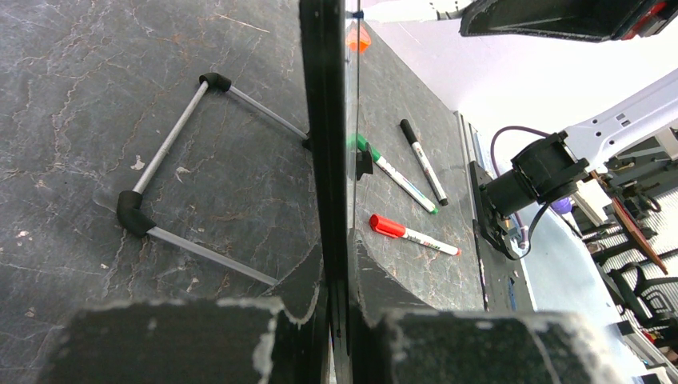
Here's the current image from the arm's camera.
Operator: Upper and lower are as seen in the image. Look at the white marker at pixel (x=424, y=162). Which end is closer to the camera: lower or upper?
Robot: Lower.
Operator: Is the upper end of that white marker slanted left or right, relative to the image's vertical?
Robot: Left.
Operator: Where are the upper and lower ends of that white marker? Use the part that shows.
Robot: (x=402, y=120) and (x=446, y=205)
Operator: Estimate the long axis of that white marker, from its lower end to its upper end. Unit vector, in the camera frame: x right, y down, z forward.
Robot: [-0.32, -0.85, 0.41]
